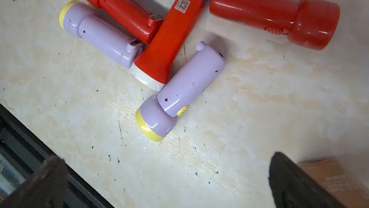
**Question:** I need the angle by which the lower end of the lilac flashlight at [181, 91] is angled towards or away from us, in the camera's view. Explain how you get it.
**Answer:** Ends: lower [143, 132]; upper [217, 51]
Axis, upper to lower (right, down, forward): (-0.70, 0.69, 0.21)
Result: Away by 11 degrees

